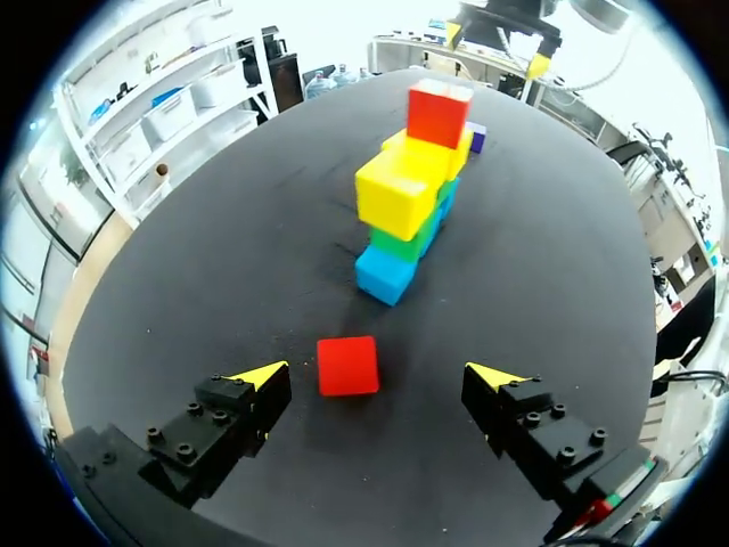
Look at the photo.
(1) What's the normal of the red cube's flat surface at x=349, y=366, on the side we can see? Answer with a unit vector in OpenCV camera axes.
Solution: [-0.02, -0.50, -0.86]
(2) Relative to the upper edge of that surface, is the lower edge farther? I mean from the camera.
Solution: No
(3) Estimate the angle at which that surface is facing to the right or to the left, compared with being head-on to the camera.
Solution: Left by 5 deg
